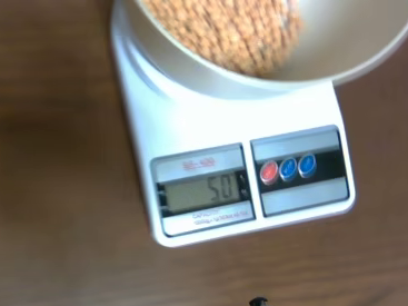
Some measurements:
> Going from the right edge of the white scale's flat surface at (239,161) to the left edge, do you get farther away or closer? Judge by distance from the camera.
Closer.
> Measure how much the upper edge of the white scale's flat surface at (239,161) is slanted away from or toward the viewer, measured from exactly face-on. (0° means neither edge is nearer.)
8 degrees away from the viewer.
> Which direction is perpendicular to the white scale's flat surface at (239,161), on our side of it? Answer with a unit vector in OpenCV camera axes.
(0.36, -0.15, -0.92)
